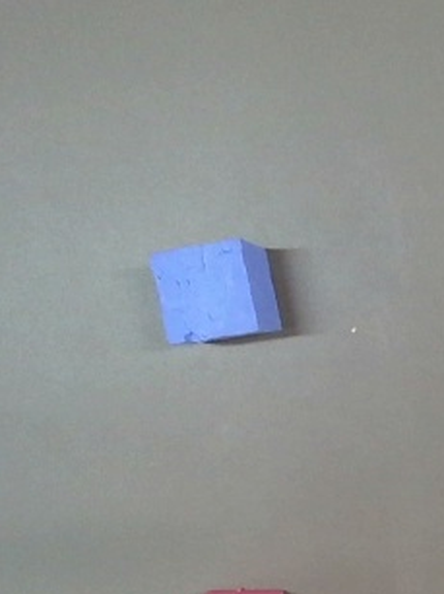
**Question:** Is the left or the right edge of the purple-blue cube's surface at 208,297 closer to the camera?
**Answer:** right

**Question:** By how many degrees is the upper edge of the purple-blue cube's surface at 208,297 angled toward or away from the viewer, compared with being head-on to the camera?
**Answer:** 1° away

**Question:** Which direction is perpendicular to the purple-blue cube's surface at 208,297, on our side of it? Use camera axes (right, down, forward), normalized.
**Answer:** (-0.33, -0.01, -0.94)

